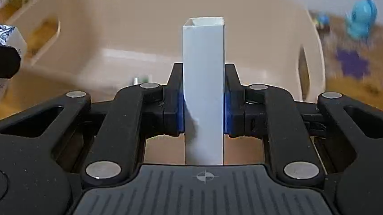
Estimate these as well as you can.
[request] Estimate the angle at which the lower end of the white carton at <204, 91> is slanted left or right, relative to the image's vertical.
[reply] left by 1 degree
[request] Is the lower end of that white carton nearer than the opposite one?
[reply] no
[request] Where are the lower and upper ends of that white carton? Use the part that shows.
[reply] <203, 165> and <204, 16>
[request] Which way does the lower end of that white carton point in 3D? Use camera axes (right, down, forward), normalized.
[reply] [-0.01, 0.98, 0.19]
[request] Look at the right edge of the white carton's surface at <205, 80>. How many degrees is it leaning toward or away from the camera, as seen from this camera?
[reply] away from the camera by 4 degrees
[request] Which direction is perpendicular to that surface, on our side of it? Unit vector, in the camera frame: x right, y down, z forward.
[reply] [0.03, 0.18, -0.98]
